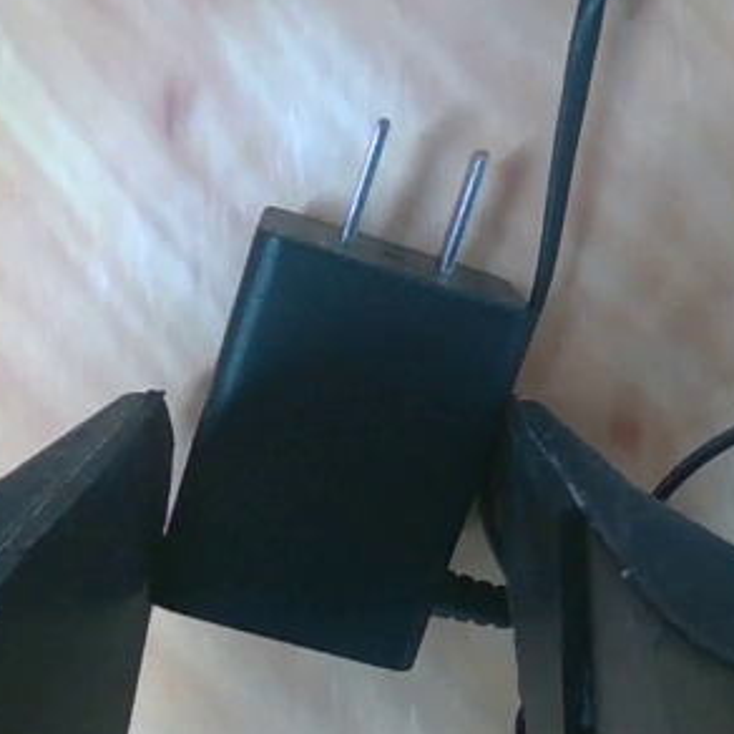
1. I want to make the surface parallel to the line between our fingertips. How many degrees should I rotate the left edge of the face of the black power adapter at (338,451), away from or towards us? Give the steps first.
Normal (right, down, forward): [-0.05, 0.19, -0.98]
Line between the fingertips: [1.00, -0.01, -0.02]
Result: turn it 2 degrees towards us
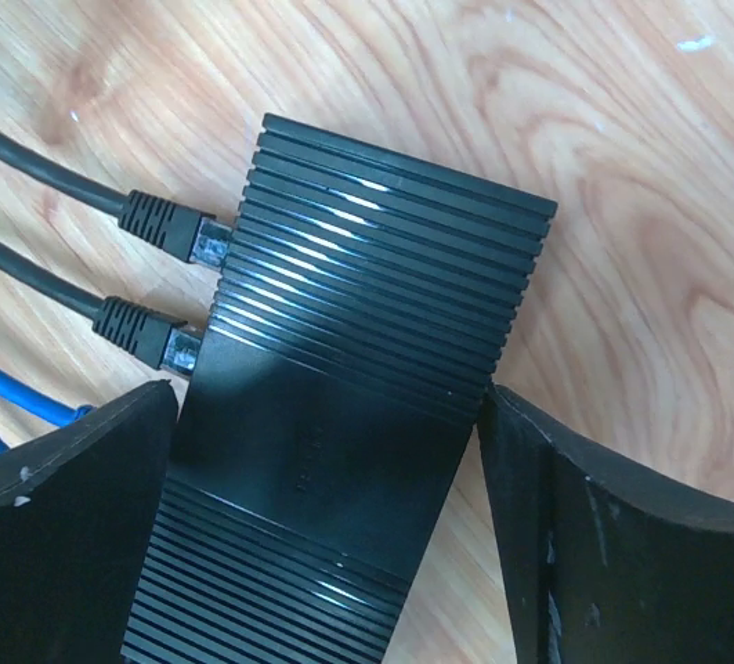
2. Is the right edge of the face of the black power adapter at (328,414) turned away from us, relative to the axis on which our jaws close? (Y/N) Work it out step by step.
Normal (right, down, forward): [-0.14, 0.10, -0.98]
Line between the fingertips: [1.00, -0.01, 0.02]
Result: N
